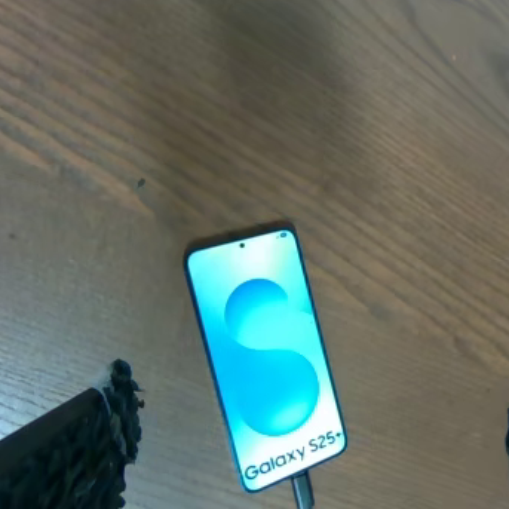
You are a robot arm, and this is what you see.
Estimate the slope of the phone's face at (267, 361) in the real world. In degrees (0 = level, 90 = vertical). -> 1 degree
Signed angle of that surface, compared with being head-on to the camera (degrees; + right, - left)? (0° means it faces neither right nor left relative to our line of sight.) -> 16
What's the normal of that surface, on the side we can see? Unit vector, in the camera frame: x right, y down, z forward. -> (0.25, -0.05, -0.97)
